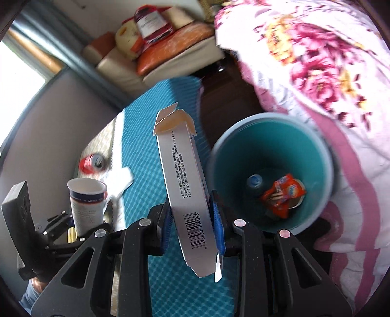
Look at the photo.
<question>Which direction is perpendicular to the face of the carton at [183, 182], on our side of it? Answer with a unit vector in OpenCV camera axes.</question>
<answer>x=0.02, y=-0.26, z=-0.97</answer>
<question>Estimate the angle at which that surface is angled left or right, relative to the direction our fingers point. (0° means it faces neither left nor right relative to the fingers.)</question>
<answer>0 degrees</answer>
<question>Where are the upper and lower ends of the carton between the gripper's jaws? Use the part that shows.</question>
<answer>[169, 104] and [205, 276]</answer>
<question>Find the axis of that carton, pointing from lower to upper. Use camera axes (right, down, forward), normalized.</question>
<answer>x=-0.21, y=-0.95, z=0.22</answer>
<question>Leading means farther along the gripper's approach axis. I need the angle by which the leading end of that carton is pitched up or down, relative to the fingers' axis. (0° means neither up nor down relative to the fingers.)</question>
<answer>62 degrees up</answer>
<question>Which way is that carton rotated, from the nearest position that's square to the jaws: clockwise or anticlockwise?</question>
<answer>Anticlockwise</answer>
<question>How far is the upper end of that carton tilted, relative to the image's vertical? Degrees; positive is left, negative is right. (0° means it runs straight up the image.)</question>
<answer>12</answer>
